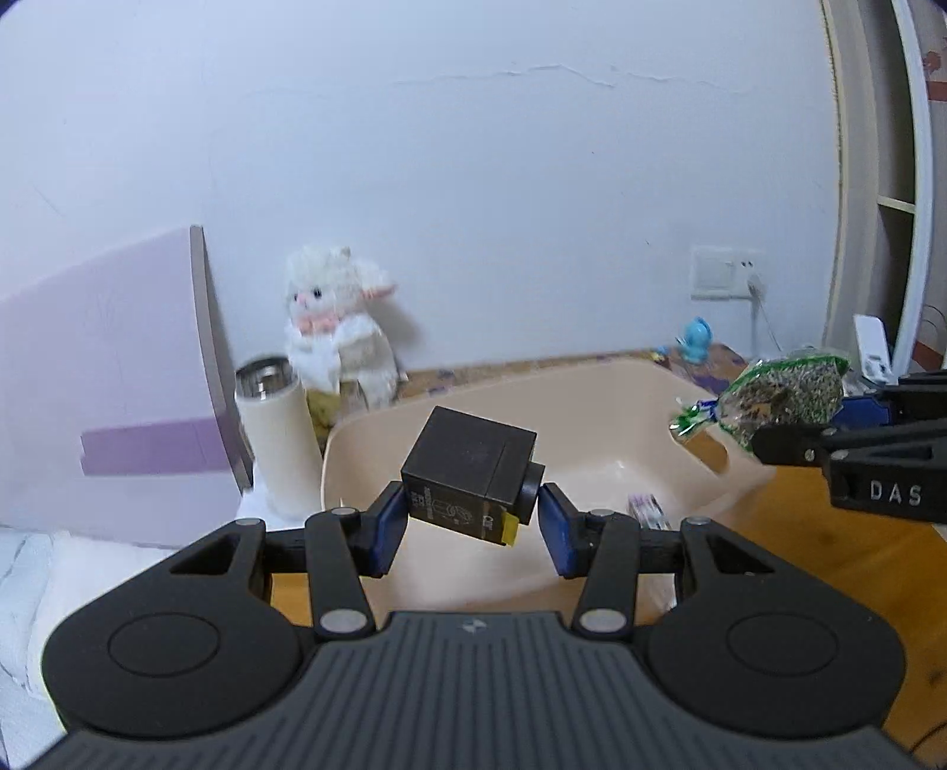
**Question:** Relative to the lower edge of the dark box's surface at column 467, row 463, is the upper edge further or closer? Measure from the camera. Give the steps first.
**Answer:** Normal (right, down, forward): [-0.01, -0.68, -0.73]
Result: further

